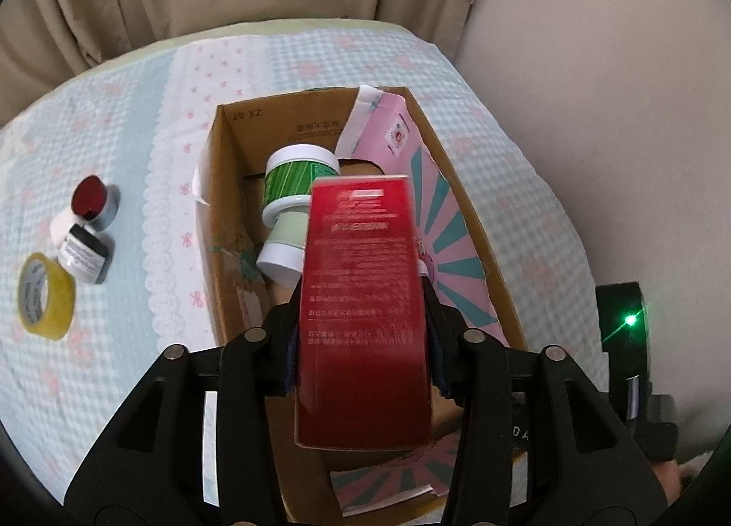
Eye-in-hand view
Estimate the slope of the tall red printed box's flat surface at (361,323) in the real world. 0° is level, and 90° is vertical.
12 deg
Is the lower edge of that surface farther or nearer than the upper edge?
Nearer
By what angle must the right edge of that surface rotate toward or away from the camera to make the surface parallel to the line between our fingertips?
Turn it away from the camera by 2 deg
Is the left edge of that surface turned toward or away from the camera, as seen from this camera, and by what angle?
Away from the camera by 2 deg
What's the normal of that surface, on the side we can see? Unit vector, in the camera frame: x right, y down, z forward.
[-0.01, -0.39, -0.92]
